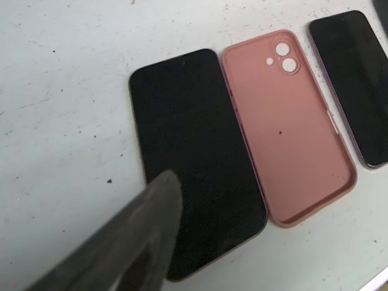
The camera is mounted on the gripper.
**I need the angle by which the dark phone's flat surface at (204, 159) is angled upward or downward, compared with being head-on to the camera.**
12 degrees up

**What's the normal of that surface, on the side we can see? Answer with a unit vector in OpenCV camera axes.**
[-0.10, -0.25, -0.96]

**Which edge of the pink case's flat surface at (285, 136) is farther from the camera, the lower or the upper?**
Upper

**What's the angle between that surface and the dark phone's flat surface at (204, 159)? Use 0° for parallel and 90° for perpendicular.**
2 degrees

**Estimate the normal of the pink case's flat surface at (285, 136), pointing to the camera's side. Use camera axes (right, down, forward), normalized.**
[-0.12, -0.27, -0.96]

